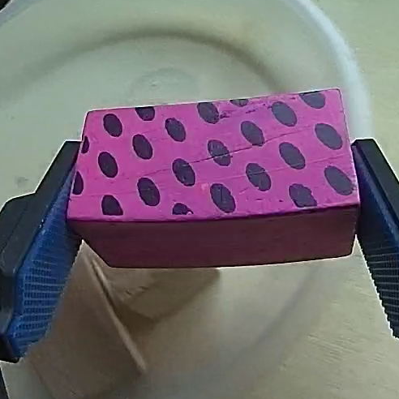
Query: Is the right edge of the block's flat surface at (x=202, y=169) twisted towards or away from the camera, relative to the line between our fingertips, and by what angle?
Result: 6 degrees towards the camera
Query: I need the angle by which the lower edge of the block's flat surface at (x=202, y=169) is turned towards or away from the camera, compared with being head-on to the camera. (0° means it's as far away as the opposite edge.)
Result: 24 degrees towards the camera
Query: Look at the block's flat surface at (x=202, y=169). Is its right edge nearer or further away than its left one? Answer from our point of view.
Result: nearer
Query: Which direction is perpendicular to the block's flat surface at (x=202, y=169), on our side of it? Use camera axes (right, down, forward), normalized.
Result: [-0.15, -0.35, -0.93]
